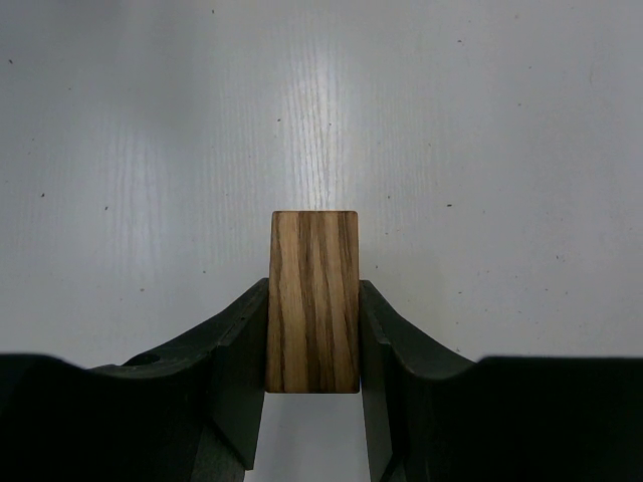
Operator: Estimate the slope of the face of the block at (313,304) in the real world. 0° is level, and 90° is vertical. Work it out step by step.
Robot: Normal (right, down, forward): x=0.01, y=-0.23, z=-0.97
Up: x=-0.03, y=-0.10, z=-0.99
Result: 7°
